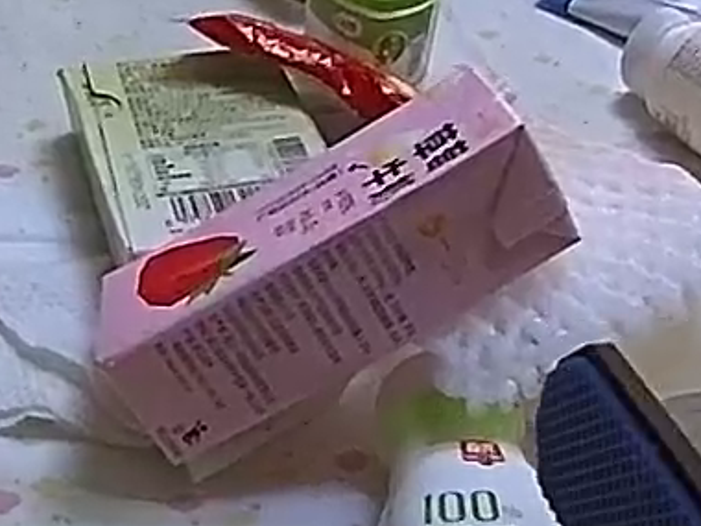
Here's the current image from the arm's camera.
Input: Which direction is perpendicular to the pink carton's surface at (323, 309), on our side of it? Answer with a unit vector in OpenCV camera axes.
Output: [0.19, 0.44, -0.88]
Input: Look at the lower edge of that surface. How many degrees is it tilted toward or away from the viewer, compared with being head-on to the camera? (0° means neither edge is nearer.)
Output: 29° away
